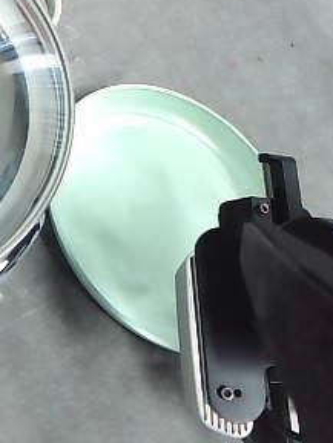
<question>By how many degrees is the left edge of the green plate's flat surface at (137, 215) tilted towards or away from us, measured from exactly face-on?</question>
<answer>32° towards us</answer>
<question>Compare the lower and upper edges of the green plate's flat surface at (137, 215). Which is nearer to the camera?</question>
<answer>the lower edge</answer>
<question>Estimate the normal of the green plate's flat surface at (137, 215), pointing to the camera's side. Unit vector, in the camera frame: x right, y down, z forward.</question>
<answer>[0.52, -0.41, -0.75]</answer>
